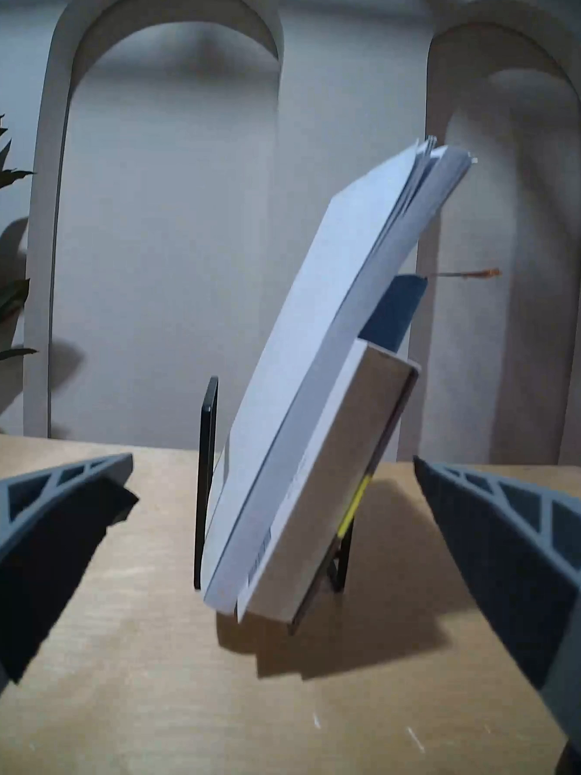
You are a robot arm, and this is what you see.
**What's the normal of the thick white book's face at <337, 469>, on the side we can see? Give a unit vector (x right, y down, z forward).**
[0.17, 0.23, -0.96]

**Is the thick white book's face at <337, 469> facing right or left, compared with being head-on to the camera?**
right

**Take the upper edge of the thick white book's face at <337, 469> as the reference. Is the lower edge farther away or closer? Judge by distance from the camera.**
farther away

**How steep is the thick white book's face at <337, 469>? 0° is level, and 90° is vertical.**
89°

